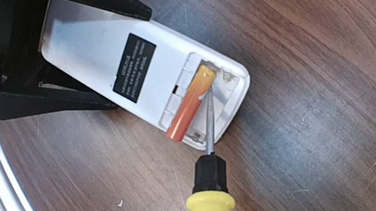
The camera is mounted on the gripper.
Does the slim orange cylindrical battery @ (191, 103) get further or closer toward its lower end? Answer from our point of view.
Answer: further
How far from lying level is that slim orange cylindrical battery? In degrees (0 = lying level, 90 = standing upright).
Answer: 14 degrees
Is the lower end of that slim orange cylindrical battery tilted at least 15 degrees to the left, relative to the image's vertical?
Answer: yes
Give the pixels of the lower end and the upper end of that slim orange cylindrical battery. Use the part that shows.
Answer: (173, 139) and (209, 67)
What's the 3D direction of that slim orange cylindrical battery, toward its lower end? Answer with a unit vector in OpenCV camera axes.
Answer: (-0.43, 0.86, 0.28)
